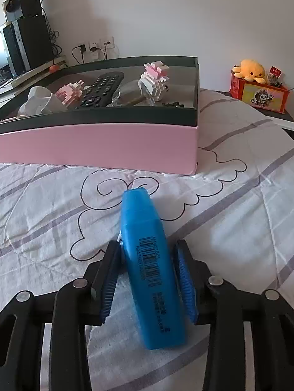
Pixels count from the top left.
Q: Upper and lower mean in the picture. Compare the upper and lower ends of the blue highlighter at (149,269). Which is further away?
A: Upper
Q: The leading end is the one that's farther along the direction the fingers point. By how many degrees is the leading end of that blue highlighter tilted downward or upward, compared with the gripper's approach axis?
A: 44 deg up
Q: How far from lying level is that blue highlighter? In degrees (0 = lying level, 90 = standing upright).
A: 8 deg
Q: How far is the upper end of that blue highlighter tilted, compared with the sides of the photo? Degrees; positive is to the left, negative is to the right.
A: 12
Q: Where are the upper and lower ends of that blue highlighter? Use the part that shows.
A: (133,189) and (167,348)
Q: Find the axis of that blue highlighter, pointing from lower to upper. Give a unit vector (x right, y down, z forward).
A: x=-0.20, y=-0.83, z=0.53
